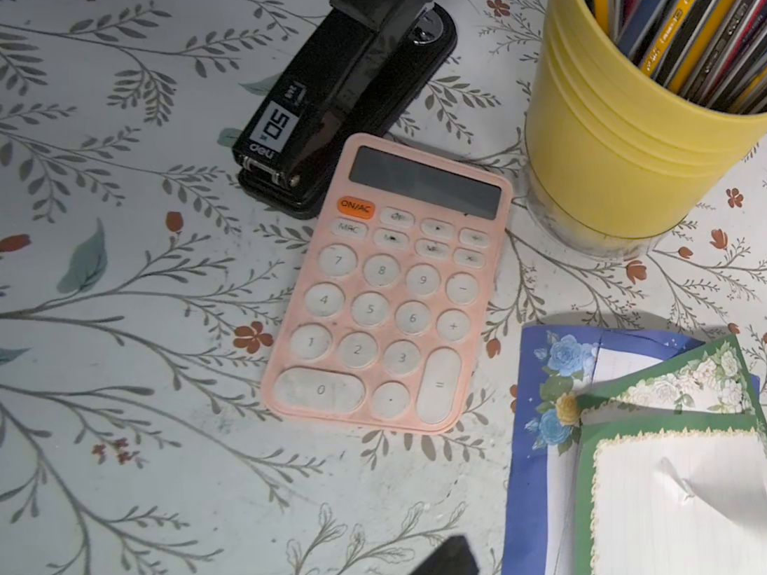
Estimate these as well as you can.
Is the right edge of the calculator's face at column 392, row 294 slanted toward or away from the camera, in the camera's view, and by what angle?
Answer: 6 degrees toward
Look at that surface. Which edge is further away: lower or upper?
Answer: upper
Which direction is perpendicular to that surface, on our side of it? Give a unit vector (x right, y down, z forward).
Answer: x=-0.11, y=-0.25, z=-0.96
